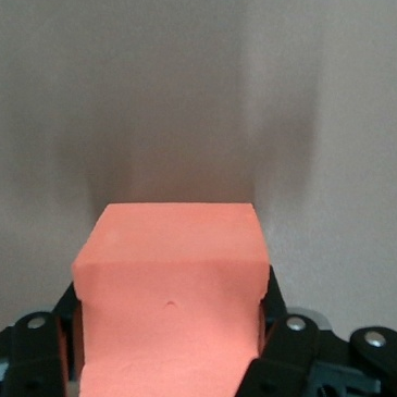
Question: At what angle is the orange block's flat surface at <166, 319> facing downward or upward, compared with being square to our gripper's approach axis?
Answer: down by 2 deg

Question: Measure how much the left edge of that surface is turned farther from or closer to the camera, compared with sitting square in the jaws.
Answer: closer by 3 deg

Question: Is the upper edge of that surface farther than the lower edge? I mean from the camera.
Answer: no

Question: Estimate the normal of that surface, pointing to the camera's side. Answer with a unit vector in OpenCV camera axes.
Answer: [0.04, 0.26, -0.97]

